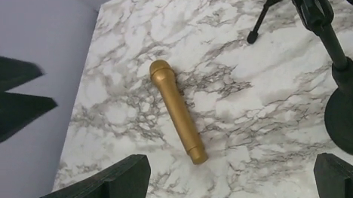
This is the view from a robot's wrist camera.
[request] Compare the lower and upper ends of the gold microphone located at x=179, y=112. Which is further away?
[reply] Upper
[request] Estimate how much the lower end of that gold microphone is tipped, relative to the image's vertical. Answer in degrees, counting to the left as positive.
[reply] -24
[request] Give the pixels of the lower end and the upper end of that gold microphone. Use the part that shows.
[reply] x=201, y=162 and x=155, y=60
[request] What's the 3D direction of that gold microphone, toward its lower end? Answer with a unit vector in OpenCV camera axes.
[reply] [0.33, 0.74, -0.59]
